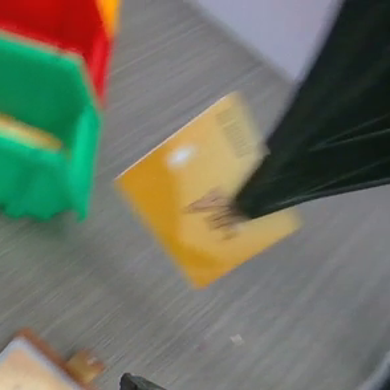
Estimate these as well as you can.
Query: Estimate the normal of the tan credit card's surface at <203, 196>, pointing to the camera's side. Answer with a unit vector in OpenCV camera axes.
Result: [0.37, 0.47, -0.80]
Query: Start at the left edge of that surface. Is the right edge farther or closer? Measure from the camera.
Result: farther
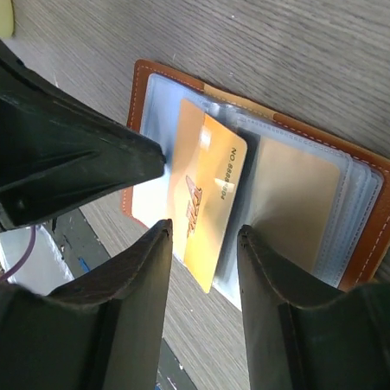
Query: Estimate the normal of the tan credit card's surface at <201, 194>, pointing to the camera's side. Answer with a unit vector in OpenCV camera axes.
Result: [-0.83, 0.15, -0.53]
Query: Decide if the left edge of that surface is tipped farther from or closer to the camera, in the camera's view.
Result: farther
